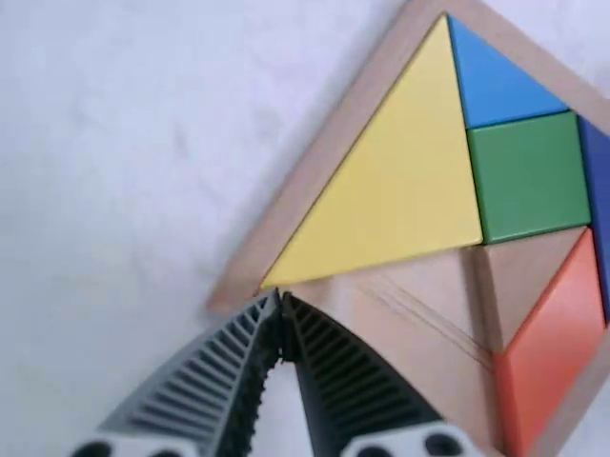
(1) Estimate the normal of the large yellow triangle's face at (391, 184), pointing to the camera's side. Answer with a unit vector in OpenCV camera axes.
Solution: x=0.06, y=-0.02, z=-1.00
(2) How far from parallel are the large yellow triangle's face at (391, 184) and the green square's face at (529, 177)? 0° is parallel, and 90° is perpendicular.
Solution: 1°
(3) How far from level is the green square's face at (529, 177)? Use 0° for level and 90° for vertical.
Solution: 3°
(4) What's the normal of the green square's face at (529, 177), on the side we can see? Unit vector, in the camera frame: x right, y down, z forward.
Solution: x=0.07, y=-0.01, z=-1.00
